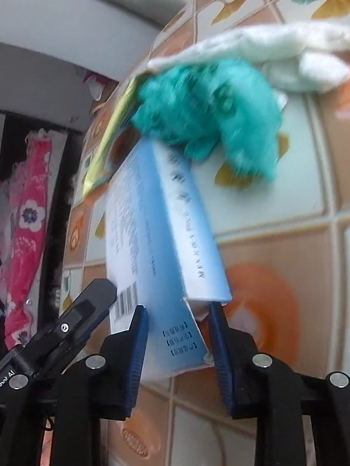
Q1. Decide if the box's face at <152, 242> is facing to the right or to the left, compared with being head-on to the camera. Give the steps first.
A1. Normal (right, down, forward): [-0.74, -0.23, -0.63]
Result: to the left

